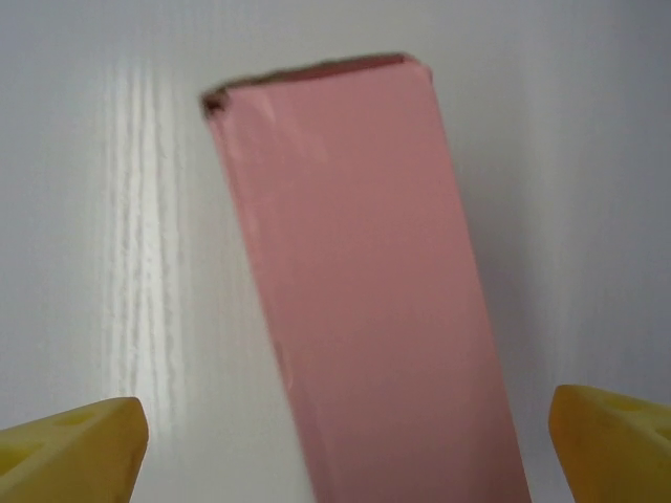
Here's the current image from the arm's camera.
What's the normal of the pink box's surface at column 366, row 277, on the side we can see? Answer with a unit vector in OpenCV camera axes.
[0.07, 0.03, -1.00]

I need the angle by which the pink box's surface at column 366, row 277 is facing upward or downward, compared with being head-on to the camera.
downward by 5°

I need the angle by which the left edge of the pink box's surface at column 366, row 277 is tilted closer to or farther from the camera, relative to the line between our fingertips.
closer to the camera by 5°

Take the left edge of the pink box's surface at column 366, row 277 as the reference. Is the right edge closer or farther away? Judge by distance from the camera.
farther away

